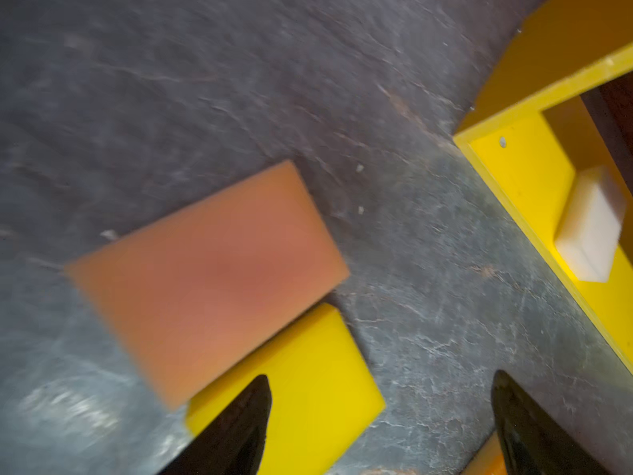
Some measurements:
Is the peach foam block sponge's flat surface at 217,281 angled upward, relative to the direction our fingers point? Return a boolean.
True
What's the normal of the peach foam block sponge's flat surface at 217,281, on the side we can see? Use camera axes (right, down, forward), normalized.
(0.29, -0.03, -0.96)
